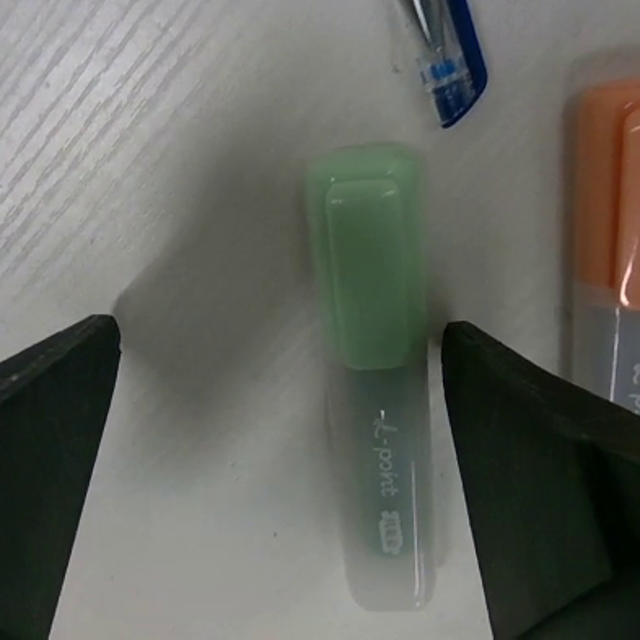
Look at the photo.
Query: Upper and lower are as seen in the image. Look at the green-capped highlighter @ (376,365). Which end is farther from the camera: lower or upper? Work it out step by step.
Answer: Ends: upper (363,146); lower (390,609)
Axis, lower to upper (right, down, forward): (-0.08, -0.87, -0.49)
Result: the lower end
